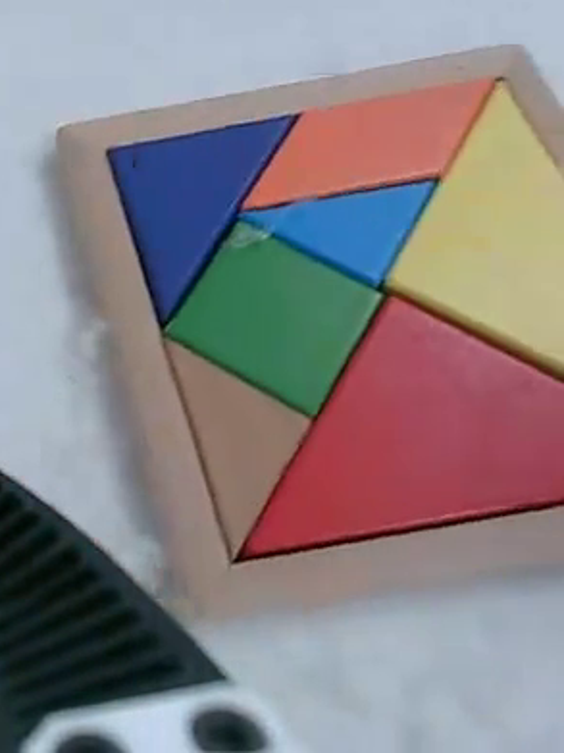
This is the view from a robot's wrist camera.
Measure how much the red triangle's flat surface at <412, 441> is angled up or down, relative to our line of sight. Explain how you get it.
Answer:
Normal (right, down, forward): x=0.20, y=-0.35, z=-0.92
Result: 18° up
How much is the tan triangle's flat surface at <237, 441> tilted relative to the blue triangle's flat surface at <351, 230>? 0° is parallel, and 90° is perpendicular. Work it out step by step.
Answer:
Normal (right, down, forward): x=0.19, y=-0.35, z=-0.92
Other normal: x=0.20, y=-0.41, z=-0.89
Result: 4°
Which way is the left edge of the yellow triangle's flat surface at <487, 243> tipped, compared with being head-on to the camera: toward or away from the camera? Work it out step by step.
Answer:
Normal (right, down, forward): x=0.23, y=-0.37, z=-0.90
Result: toward
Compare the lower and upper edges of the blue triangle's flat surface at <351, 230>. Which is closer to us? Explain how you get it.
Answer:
Normal (right, down, forward): x=0.20, y=-0.41, z=-0.89
Result: lower
